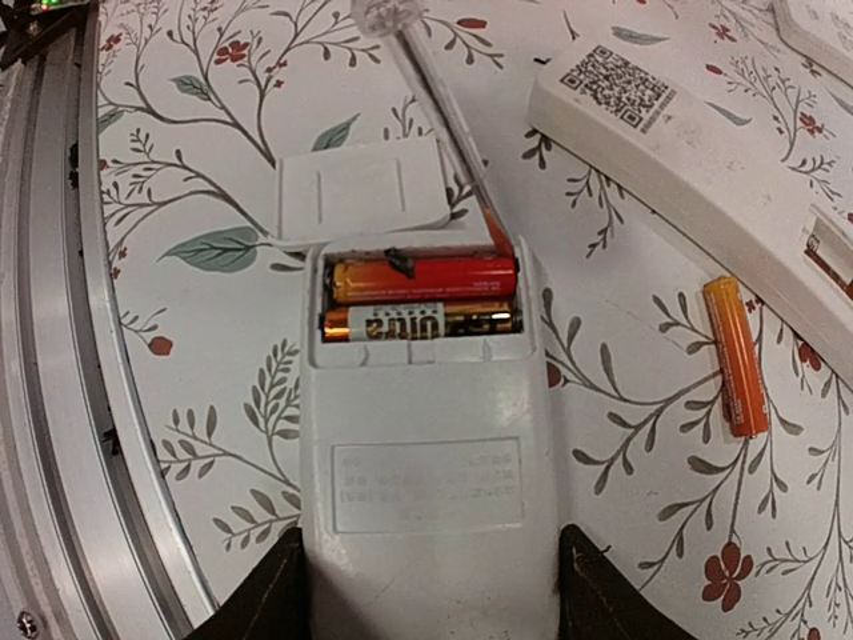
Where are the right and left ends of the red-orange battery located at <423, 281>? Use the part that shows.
<516, 276> and <329, 287>

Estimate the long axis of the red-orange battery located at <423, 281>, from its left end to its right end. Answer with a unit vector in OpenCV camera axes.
x=1.00, y=-0.05, z=-0.04

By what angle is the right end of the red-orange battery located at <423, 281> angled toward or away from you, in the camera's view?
toward me by 3 deg

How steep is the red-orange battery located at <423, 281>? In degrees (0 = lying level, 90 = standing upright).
1 deg

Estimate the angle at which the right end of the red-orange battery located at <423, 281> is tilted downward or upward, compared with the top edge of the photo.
upward by 3 deg

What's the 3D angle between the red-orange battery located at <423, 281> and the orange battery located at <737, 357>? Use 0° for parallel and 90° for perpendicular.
87 deg

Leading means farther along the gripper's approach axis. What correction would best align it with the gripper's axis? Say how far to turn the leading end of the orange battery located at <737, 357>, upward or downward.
turn it downward by 46 deg

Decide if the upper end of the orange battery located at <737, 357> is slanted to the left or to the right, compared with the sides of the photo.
to the left

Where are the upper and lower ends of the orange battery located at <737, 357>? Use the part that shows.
<716, 279> and <752, 436>

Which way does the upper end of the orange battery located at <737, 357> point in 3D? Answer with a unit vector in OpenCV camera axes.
x=-0.09, y=-0.94, z=0.31

